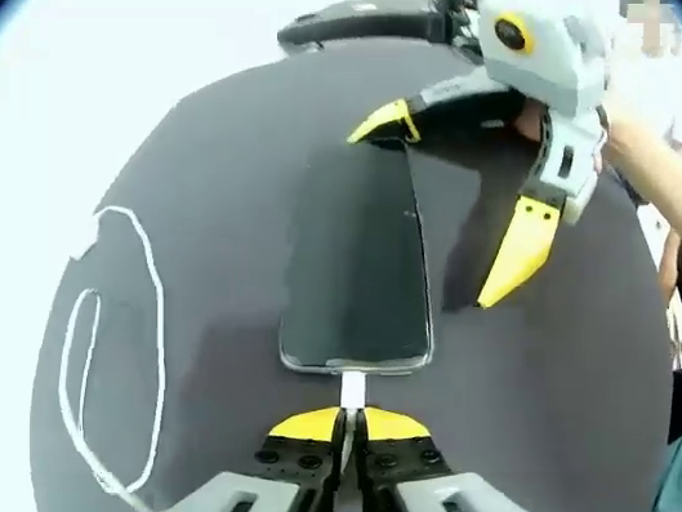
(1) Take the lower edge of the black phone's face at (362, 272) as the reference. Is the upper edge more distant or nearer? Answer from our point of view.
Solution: more distant
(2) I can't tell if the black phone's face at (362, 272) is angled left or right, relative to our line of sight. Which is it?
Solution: left
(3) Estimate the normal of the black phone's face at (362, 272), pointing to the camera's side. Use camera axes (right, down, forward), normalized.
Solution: [-0.21, -0.51, -0.83]
